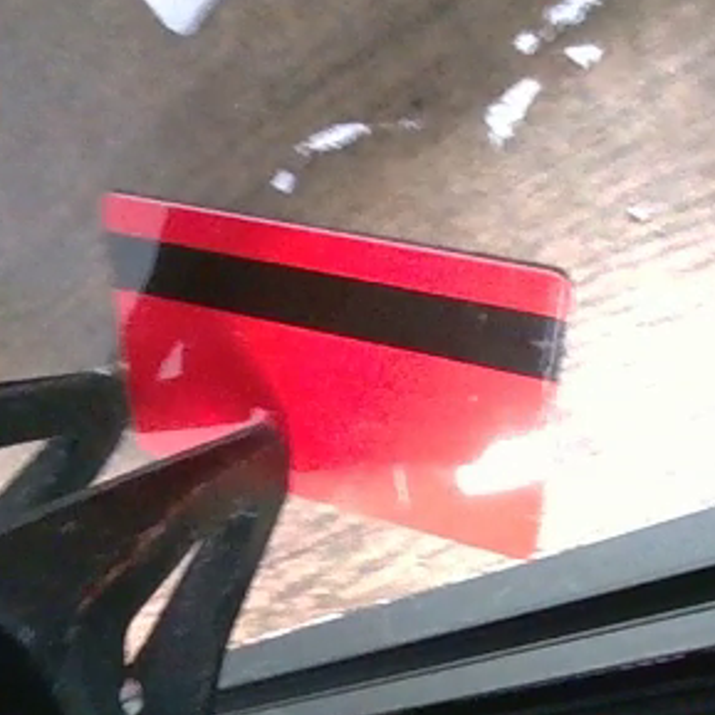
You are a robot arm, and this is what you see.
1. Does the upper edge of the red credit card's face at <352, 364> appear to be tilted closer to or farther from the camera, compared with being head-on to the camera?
closer
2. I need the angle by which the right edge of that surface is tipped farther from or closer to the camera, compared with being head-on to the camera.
29° closer
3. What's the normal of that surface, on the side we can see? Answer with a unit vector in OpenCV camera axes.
x=-0.44, y=0.40, z=-0.80
